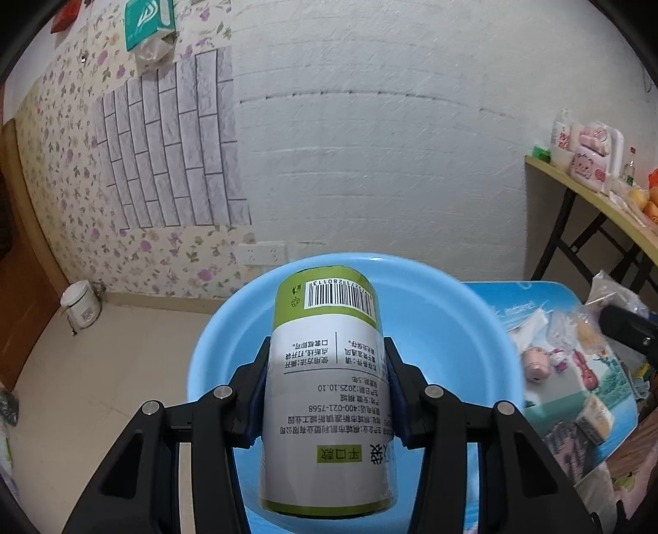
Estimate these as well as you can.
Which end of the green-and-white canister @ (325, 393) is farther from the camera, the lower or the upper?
Upper
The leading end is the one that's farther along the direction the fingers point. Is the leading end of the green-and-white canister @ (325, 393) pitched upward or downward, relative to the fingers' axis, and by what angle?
35° up
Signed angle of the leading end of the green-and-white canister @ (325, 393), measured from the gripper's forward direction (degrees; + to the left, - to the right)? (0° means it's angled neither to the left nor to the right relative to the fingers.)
-1
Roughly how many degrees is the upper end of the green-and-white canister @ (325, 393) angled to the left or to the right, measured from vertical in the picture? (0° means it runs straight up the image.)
0°
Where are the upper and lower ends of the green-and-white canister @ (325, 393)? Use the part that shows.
(326, 265) and (324, 517)
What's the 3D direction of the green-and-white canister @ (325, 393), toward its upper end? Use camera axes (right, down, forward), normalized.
(0.00, -0.74, 0.67)
